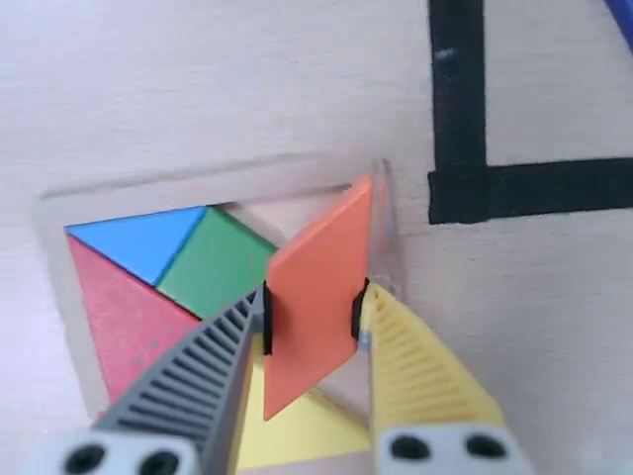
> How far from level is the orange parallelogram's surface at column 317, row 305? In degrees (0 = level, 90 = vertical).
10°
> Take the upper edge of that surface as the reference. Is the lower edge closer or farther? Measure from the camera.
farther
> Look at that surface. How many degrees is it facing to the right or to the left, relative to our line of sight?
5° to the right
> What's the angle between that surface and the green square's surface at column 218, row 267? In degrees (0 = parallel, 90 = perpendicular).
10°
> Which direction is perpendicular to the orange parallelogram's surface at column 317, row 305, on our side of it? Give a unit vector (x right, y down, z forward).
[0.07, 0.39, -0.92]
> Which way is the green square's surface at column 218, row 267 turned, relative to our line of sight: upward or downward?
downward
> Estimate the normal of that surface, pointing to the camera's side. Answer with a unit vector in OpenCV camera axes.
[0.07, 0.22, -0.97]
